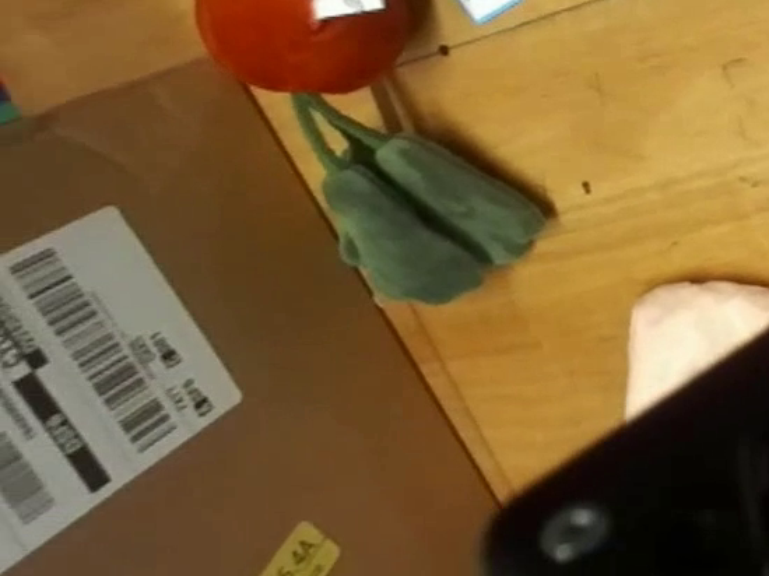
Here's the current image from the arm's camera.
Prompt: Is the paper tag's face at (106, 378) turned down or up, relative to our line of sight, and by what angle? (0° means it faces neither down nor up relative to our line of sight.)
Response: up by 13°

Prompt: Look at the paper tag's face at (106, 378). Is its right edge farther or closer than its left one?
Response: farther

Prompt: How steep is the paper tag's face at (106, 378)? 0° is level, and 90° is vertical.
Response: 86°

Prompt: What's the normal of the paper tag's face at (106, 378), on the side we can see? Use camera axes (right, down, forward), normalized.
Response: (0.56, -0.26, -0.79)

